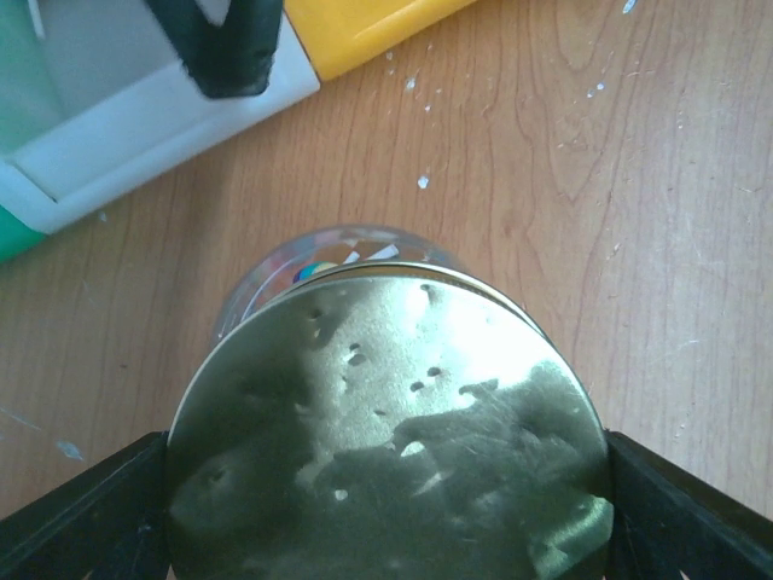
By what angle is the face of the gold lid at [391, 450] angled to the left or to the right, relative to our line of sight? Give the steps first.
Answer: Normal (right, down, forward): (-0.06, 0.03, -1.00)
Result: Left by 3°.
